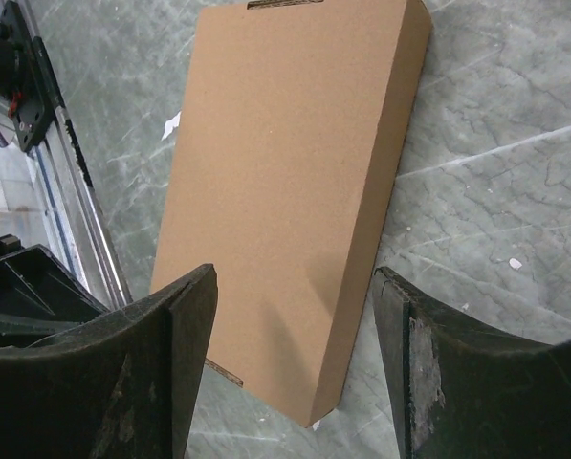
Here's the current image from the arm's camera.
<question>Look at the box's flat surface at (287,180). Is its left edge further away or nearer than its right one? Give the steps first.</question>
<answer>Normal (right, down, forward): (-0.59, -0.02, -0.81)
Result: further away</answer>
